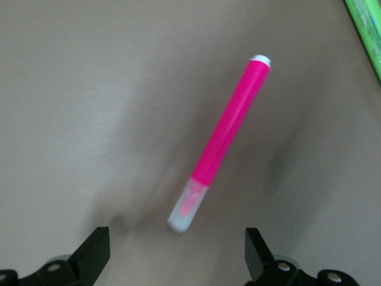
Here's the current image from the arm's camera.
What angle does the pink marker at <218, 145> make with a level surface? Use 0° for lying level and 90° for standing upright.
5°

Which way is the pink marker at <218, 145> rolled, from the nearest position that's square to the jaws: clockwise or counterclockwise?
clockwise

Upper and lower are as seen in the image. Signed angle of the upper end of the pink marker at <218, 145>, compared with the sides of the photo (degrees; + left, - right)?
-27

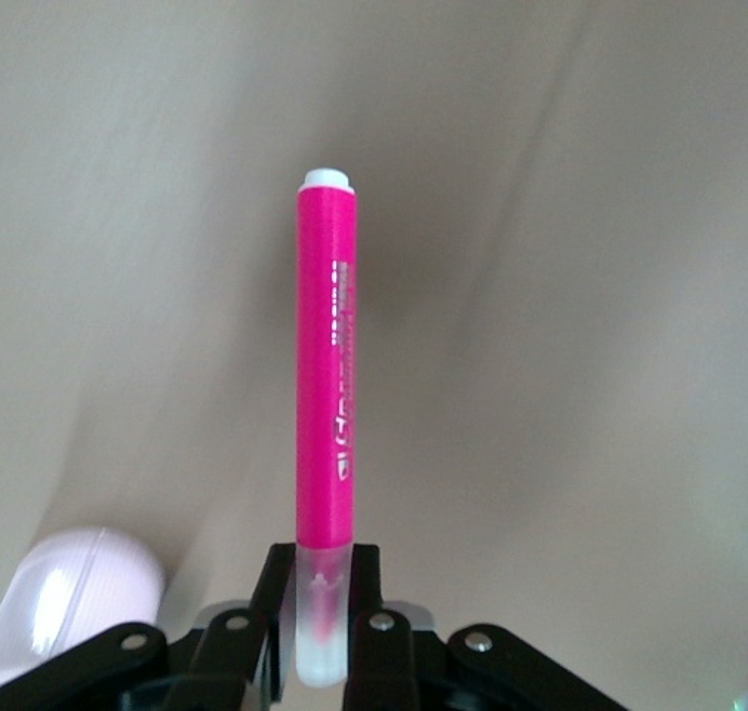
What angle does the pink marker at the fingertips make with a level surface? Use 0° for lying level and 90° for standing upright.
16°

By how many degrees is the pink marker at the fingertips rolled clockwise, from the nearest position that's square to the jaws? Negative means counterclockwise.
1

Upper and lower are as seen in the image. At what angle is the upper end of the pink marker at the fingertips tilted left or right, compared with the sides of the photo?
0°

